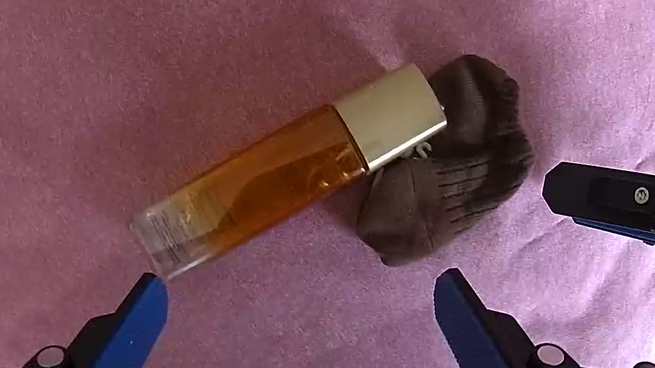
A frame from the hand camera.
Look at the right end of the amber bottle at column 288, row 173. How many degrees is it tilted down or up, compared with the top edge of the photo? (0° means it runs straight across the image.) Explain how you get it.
Ends: right column 433, row 91; left column 144, row 255
Result: 30° up.
